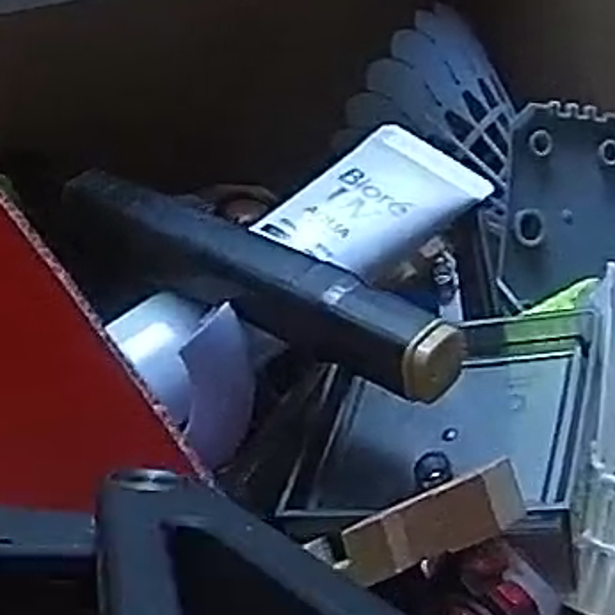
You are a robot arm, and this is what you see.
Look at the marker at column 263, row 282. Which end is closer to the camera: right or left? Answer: Right
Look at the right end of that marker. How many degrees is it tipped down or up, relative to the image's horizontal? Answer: 26° down
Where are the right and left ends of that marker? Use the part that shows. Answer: column 459, row 378 and column 63, row 188
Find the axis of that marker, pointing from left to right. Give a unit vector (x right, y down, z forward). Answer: (0.72, 0.33, -0.61)
